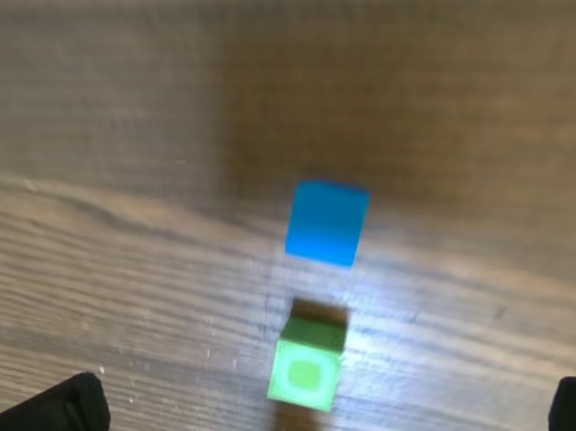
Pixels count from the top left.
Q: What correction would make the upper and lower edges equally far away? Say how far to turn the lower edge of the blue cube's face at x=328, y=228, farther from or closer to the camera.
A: Turn it 5° farther from the camera
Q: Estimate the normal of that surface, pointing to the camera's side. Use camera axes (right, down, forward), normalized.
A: x=-0.21, y=-0.11, z=-0.97
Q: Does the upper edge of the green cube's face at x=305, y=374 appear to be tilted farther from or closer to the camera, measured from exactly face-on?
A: Closer to the camera
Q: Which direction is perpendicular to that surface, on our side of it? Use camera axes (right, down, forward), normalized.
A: x=-0.15, y=0.10, z=-0.98
